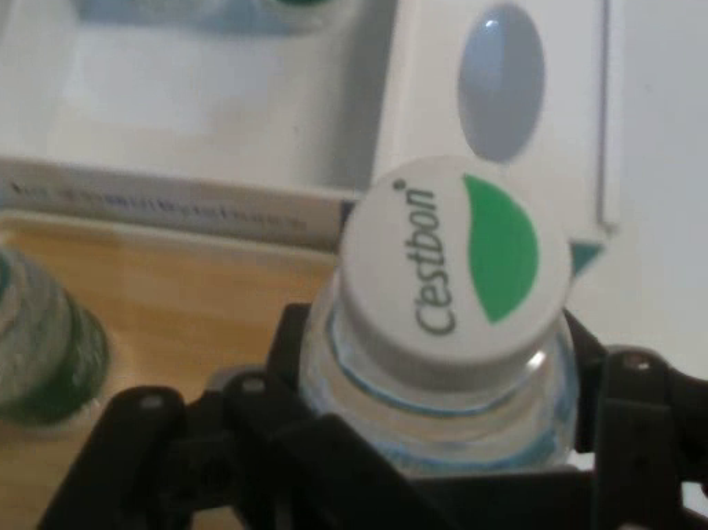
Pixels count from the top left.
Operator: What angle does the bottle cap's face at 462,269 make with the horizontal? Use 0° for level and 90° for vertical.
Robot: 15 degrees
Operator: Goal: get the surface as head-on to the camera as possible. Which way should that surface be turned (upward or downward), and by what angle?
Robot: turn it down by 33 degrees
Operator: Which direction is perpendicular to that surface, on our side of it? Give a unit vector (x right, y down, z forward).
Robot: (0.05, -0.55, -0.84)
